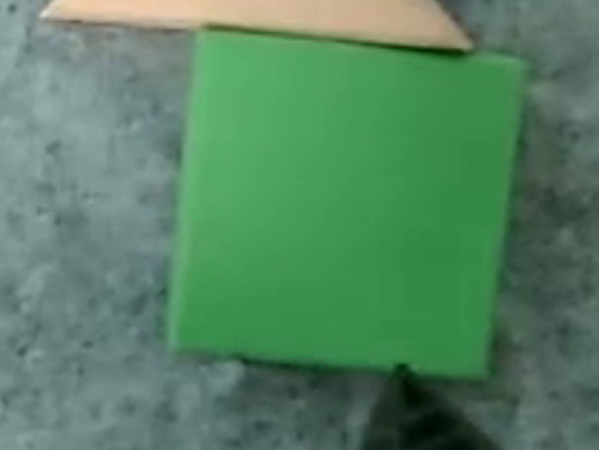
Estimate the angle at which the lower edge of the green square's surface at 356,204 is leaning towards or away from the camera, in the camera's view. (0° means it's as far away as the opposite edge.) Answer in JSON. {"direction": "away", "degrees": 1}
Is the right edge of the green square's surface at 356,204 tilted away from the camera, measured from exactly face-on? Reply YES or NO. YES
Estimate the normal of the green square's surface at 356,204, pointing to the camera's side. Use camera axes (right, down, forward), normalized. [0.13, 0.04, -0.99]
